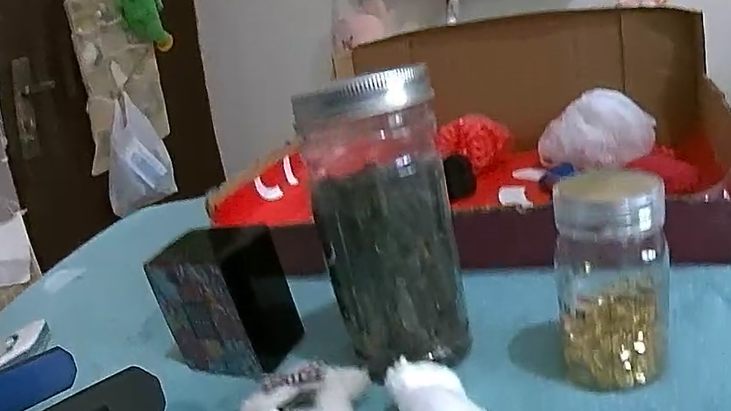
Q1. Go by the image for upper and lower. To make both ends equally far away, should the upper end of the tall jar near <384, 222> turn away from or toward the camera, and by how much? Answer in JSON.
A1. {"turn": "away", "degrees": 19}

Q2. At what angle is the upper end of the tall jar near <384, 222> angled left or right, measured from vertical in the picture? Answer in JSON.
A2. {"direction": "left", "degrees": 8}

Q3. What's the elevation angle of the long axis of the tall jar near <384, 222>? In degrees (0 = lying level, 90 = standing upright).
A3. 85 deg

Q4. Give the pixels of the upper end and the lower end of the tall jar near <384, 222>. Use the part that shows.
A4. <369, 71> and <410, 373>

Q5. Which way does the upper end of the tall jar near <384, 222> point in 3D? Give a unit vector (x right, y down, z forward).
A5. [-0.15, -0.95, -0.26]

